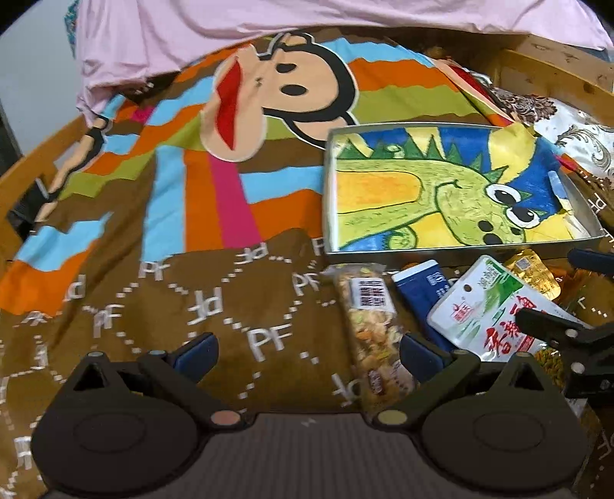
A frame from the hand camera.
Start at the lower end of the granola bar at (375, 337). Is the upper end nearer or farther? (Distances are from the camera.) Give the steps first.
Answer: Ends: upper (357, 259); lower (389, 416)
Axis, lower to upper (right, down, forward): [-0.04, -0.67, 0.74]
Result: Farther
